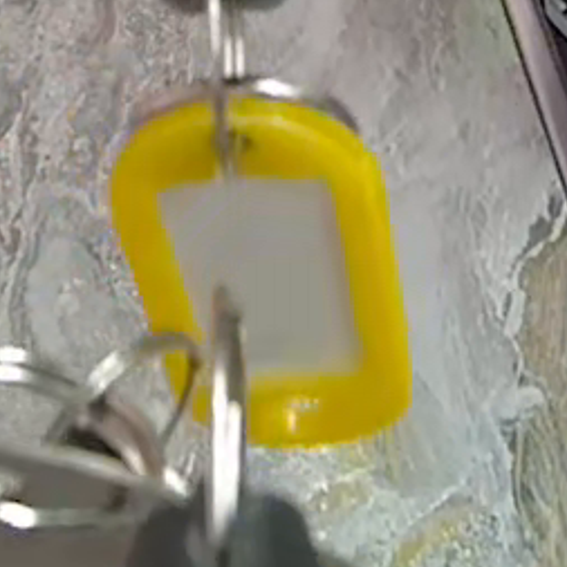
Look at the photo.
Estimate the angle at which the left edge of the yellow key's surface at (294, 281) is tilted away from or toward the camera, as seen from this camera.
1° toward the camera
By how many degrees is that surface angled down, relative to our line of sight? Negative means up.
47
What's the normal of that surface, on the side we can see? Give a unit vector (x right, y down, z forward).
(0.01, 0.74, -0.68)
